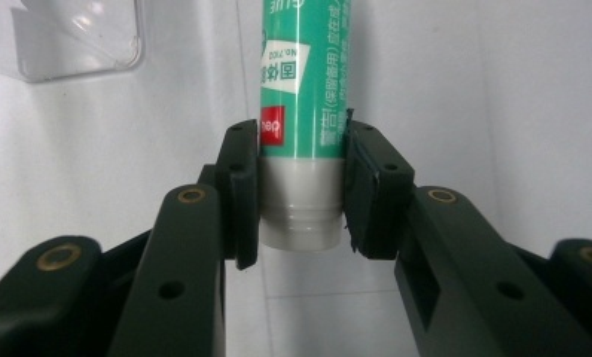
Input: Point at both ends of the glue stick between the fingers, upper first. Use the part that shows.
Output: (308, 0) and (297, 250)
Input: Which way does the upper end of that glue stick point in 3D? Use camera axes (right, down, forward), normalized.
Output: [0.04, -0.99, -0.10]
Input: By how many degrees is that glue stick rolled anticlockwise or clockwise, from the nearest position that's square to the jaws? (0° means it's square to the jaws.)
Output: 2° clockwise
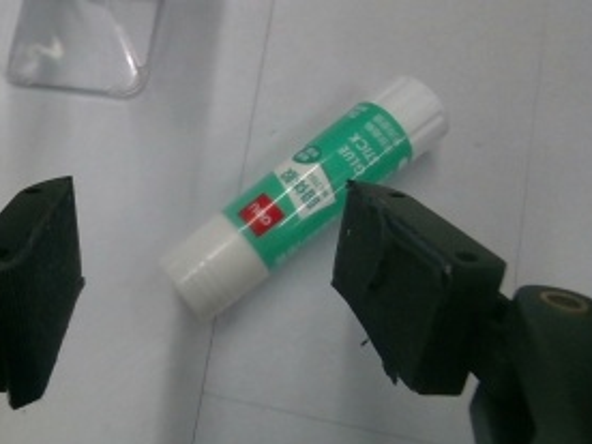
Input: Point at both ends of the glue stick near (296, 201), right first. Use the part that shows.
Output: (430, 90) and (182, 296)
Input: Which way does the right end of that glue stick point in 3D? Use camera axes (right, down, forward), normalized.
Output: [0.75, -0.64, 0.18]
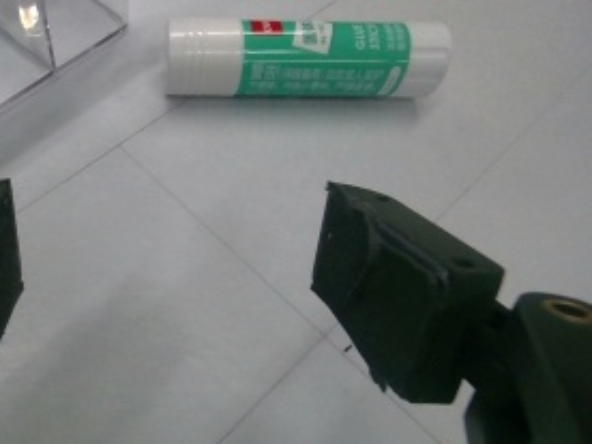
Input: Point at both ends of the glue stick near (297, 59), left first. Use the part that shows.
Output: (167, 60) and (448, 59)
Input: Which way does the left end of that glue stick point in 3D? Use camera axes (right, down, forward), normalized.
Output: [-0.95, -0.01, -0.30]
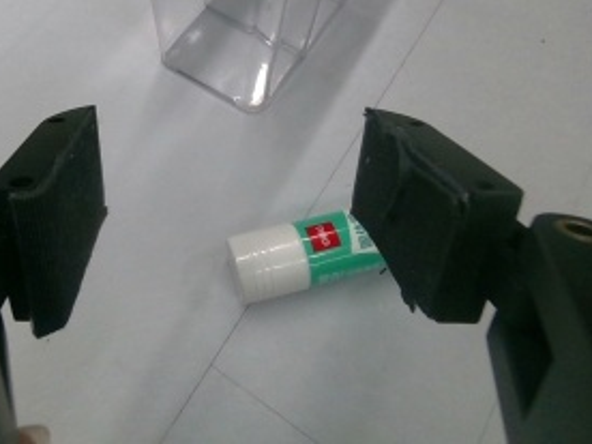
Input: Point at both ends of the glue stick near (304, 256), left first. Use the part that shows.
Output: (234, 274) and (378, 236)
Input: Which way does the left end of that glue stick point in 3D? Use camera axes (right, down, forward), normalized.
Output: [-0.95, 0.26, -0.19]
